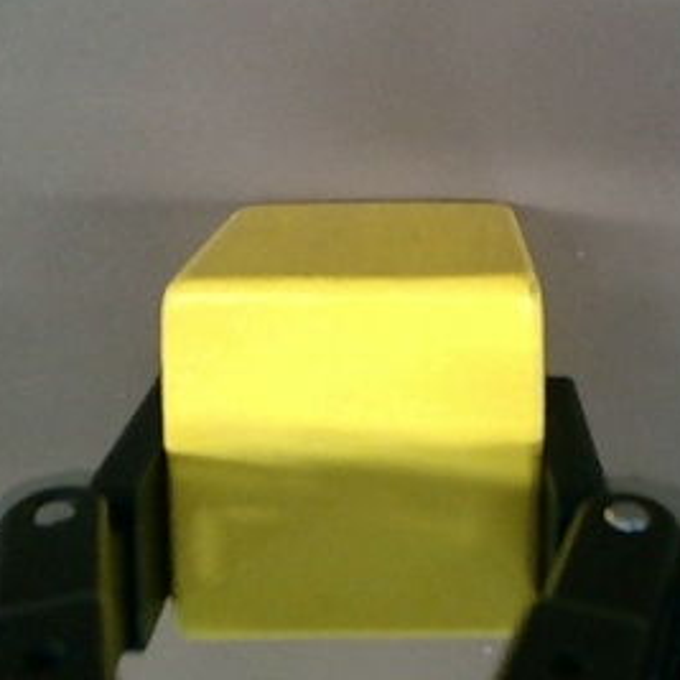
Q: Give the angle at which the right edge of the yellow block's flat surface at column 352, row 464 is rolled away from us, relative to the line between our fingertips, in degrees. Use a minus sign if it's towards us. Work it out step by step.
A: Normal (right, down, forward): [-0.03, 0.29, -0.96]
Line between the fingertips: [1.00, 0.00, -0.09]
Result: 3
